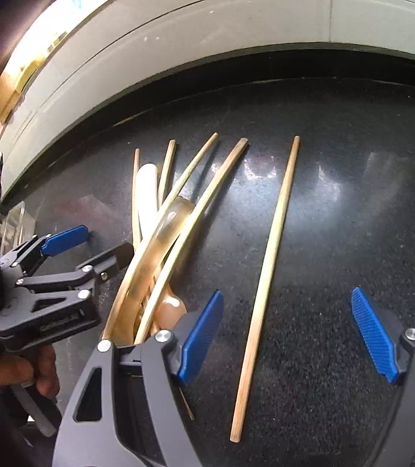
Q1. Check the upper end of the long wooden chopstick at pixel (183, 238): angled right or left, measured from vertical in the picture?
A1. right

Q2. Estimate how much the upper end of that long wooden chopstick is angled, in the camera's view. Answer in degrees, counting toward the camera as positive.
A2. -9

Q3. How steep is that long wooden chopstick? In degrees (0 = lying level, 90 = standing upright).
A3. 5 deg

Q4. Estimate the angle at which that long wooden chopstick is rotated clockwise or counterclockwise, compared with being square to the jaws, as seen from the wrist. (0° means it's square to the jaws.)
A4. 27 deg clockwise

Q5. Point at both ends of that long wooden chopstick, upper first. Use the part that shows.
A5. (246, 138) and (137, 344)

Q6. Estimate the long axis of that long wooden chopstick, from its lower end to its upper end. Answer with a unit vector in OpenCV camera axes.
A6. [0.47, -0.86, 0.18]

